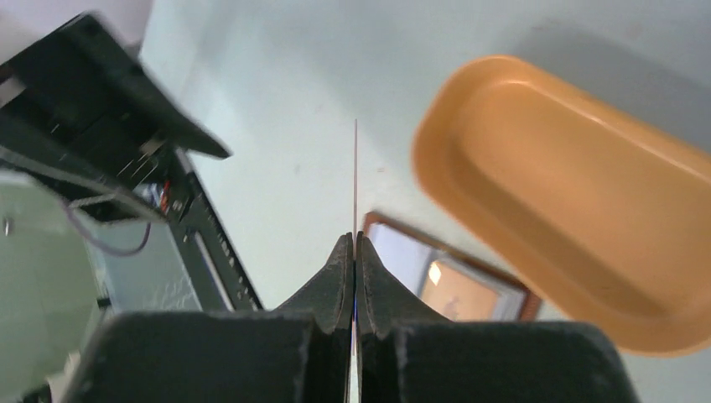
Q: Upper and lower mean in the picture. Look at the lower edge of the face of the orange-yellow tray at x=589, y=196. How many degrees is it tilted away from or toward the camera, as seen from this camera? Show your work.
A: Normal (right, down, forward): (-0.64, 0.02, -0.77)
Result: 0 degrees
